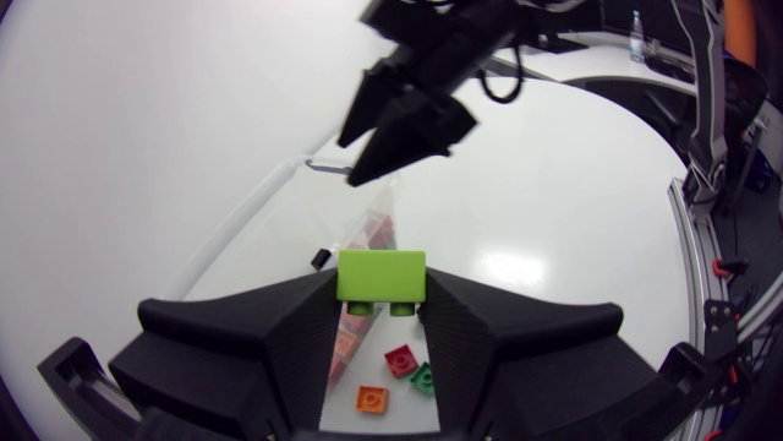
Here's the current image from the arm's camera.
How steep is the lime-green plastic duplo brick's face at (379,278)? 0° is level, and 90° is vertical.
34 degrees
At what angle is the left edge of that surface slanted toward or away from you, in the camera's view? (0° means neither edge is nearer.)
1 degree toward
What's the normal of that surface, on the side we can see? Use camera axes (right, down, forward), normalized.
[0.06, -0.24, -0.97]
